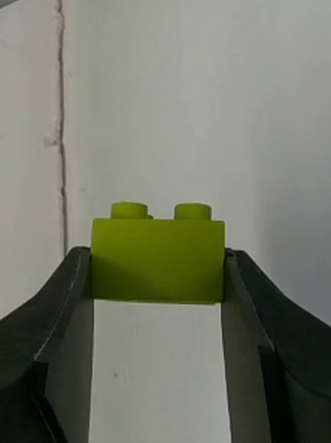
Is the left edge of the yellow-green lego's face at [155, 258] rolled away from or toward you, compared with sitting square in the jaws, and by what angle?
away from me by 4 degrees
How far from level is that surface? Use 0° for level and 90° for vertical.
27 degrees
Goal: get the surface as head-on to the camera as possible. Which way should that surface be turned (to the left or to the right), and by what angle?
turn it to the right by 5 degrees
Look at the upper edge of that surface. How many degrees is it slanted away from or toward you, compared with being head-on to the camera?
away from me by 1 degree
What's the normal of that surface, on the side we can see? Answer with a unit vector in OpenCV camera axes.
[-0.08, -0.08, -0.99]
